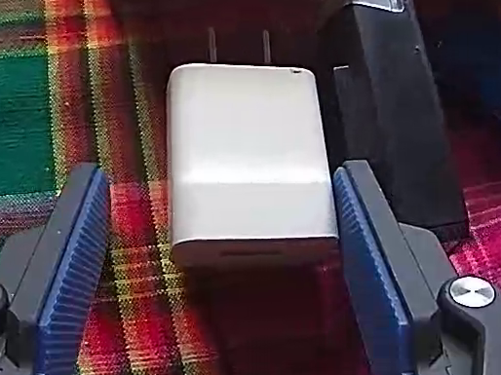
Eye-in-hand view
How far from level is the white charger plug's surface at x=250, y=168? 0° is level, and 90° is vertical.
2°
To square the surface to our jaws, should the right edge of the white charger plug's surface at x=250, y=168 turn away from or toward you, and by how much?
turn it 5° toward me
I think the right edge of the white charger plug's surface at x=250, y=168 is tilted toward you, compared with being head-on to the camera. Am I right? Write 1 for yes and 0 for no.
0
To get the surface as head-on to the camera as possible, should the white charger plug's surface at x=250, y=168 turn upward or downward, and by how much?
turn it 24° down
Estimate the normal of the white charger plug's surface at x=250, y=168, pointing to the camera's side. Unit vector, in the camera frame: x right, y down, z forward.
(0.14, -0.37, -0.92)
